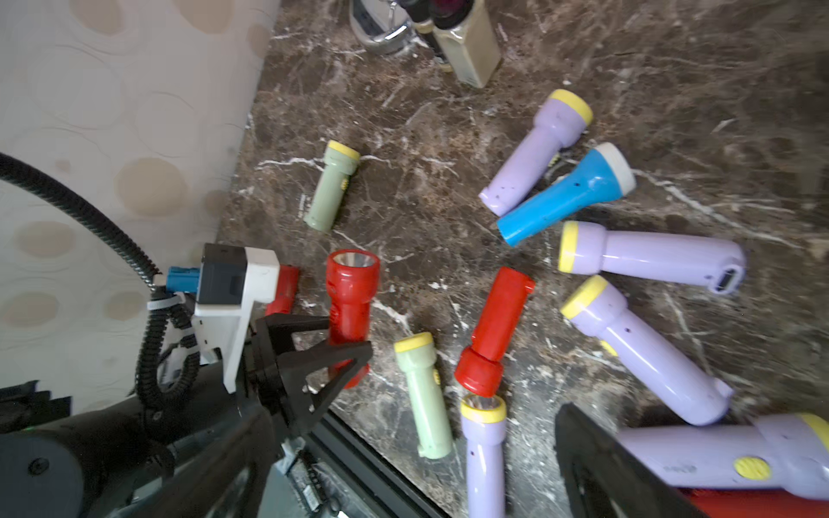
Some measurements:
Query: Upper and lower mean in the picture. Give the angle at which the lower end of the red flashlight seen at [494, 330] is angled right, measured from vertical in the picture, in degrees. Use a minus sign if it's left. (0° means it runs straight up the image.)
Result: -21
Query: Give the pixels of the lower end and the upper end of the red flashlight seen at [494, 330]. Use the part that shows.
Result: [471, 391] and [517, 271]
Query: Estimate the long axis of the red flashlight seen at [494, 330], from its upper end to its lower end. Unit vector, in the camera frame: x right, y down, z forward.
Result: (-0.37, 0.93, 0.01)
